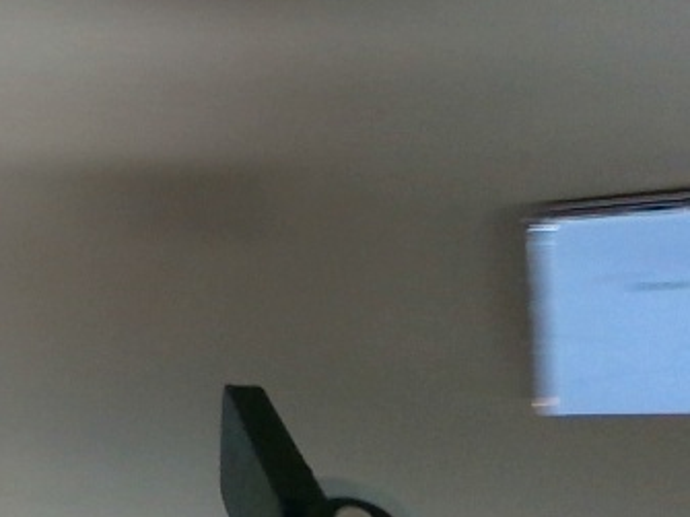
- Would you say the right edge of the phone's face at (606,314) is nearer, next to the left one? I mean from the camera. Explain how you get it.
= Normal (right, down, forward): (0.12, 0.47, -0.87)
Result: no
